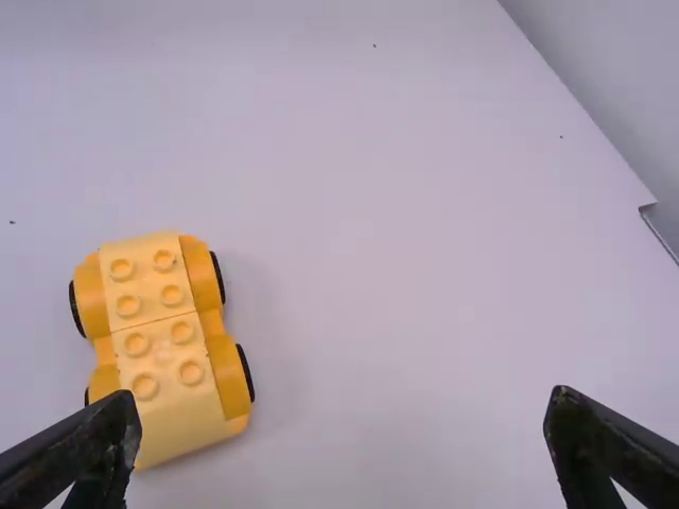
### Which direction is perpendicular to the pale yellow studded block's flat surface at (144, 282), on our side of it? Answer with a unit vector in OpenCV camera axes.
x=0.22, y=-0.46, z=-0.86

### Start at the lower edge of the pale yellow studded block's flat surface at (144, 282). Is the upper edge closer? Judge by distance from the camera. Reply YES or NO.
NO

